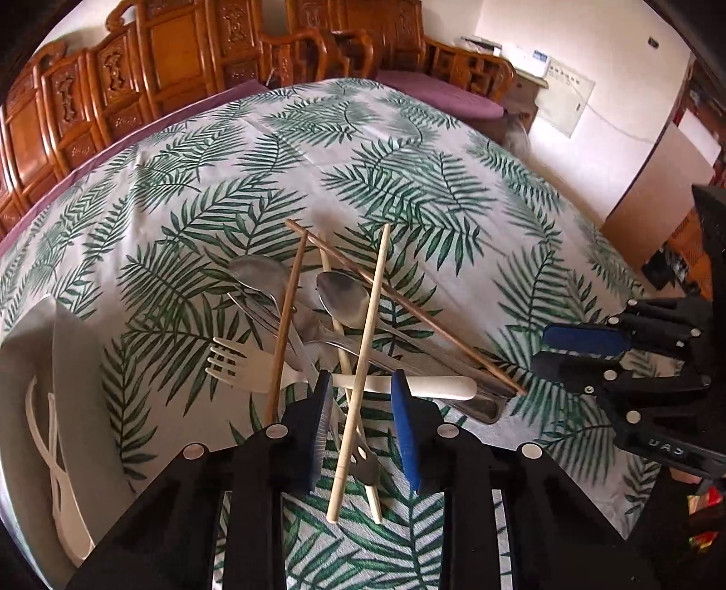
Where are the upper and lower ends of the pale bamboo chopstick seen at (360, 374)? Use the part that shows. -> (388, 224) and (331, 522)
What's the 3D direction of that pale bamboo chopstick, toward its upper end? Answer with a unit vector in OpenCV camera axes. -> [0.17, -0.79, 0.59]
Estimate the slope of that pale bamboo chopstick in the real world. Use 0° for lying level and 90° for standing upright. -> 3°
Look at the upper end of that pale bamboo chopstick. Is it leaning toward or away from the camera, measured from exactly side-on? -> away
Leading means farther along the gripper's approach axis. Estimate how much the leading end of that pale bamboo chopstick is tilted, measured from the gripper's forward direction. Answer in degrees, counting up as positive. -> 41
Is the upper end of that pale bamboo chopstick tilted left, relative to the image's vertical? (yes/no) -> no
